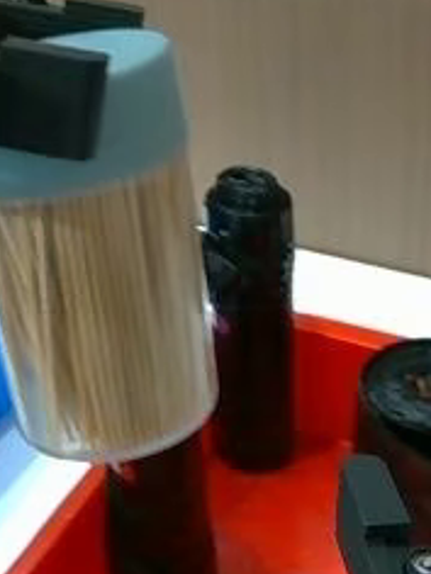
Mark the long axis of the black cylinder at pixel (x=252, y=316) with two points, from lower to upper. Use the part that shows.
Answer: (x=256, y=470) and (x=248, y=168)
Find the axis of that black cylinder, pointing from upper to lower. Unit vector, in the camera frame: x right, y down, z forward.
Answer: x=0.04, y=0.83, z=0.55
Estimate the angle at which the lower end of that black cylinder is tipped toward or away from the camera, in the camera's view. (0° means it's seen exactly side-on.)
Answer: Away from the camera by 36°.
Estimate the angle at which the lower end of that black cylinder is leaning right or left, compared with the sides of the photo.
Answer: Right by 2°.
